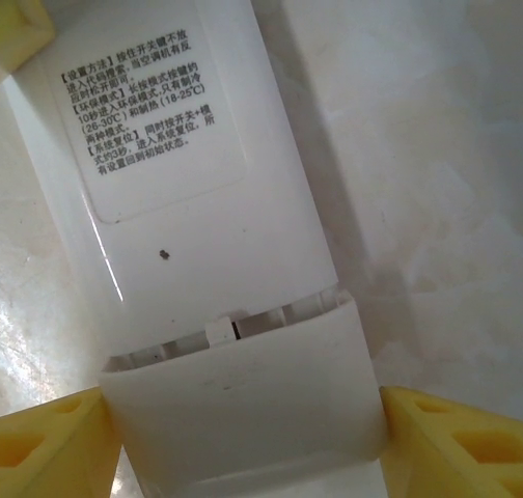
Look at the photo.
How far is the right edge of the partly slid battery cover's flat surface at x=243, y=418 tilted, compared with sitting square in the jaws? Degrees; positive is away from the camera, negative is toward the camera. 1
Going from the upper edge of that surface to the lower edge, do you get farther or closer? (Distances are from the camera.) Farther.
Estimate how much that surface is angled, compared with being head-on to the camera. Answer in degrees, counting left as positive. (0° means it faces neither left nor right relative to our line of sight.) 0
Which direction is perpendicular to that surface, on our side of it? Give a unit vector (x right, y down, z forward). x=0.05, y=0.11, z=-0.99
